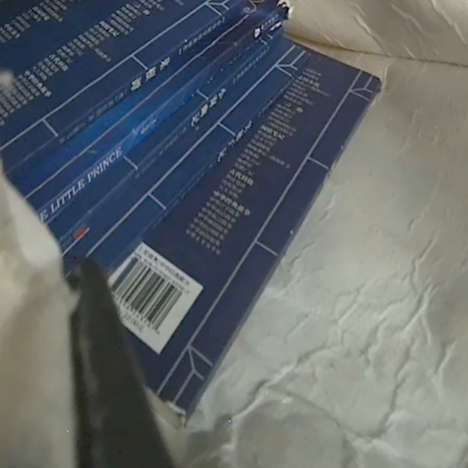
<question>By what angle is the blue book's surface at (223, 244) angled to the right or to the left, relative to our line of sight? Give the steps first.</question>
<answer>Normal (right, down, forward): (0.35, -0.41, -0.84)
Result: Right by 21 deg</answer>
